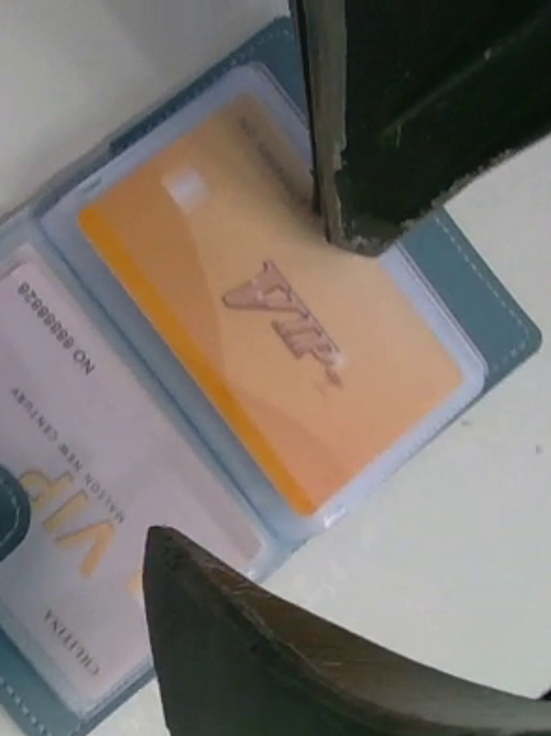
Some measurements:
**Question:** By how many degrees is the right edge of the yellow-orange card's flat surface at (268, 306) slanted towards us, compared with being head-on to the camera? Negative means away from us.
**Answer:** -25

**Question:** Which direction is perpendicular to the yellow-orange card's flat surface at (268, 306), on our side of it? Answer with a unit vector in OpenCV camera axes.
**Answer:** [0.42, -0.10, -0.90]

